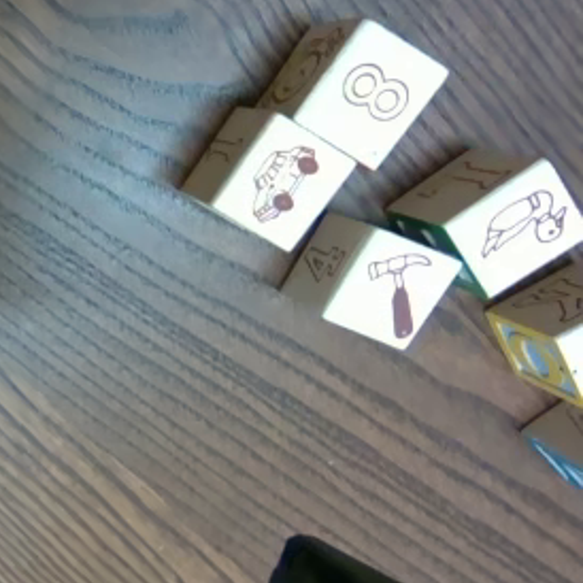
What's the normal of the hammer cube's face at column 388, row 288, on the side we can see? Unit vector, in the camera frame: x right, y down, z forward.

x=0.41, y=0.28, z=-0.87

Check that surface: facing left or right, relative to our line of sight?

right

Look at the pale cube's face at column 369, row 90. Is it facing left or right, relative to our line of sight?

right

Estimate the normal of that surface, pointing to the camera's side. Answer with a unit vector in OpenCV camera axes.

x=0.44, y=0.26, z=-0.86

